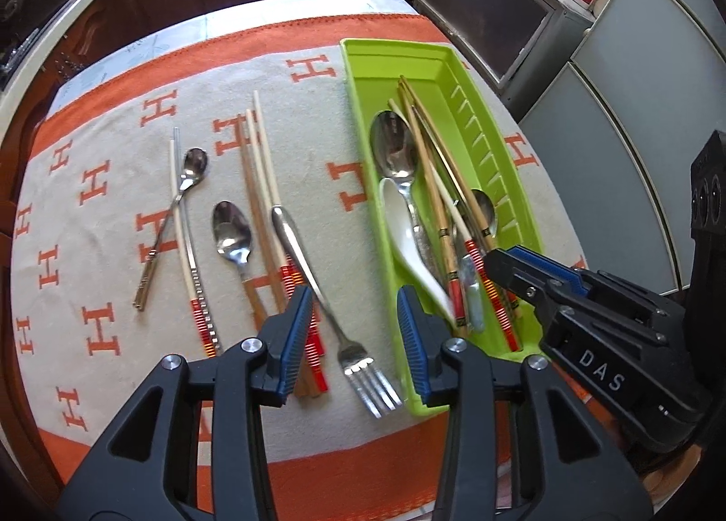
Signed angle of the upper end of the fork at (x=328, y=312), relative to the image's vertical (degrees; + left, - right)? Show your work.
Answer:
Ends: upper (x=275, y=205); lower (x=388, y=413)
Result: 29
